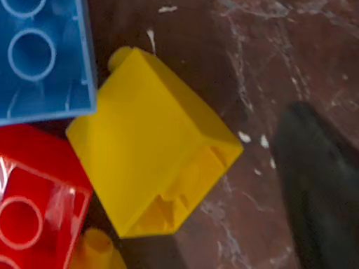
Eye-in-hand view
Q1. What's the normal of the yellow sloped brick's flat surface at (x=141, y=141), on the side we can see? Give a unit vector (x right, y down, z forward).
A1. [-0.30, -0.03, -0.95]

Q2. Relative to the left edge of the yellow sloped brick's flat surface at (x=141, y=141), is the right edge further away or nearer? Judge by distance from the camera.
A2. Nearer.

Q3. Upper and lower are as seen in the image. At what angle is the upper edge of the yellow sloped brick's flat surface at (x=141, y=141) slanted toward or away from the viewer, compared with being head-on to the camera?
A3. 1° away.

